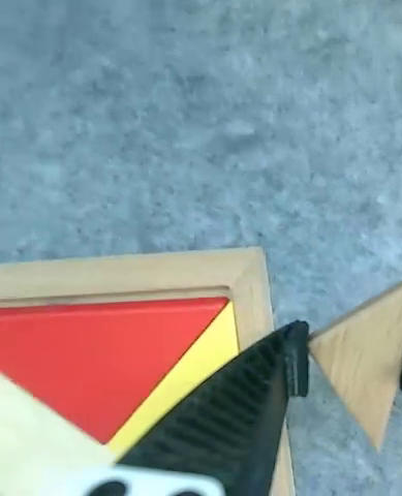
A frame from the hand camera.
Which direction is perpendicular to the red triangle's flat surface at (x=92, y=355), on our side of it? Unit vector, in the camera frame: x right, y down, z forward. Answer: x=-0.35, y=0.24, z=-0.90
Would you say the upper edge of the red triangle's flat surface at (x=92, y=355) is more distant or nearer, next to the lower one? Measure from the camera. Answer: Nearer.
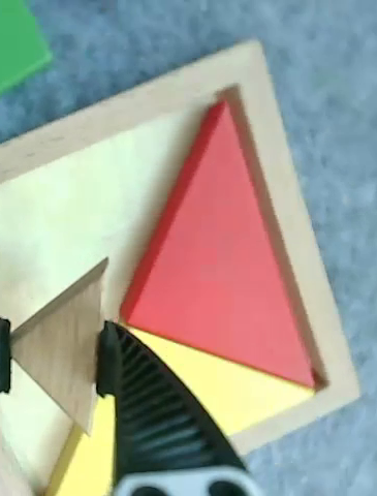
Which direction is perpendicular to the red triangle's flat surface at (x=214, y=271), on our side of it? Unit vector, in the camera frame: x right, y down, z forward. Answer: x=0.41, y=0.17, z=-0.90
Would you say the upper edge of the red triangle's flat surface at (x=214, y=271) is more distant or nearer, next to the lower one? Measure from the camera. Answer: Nearer.
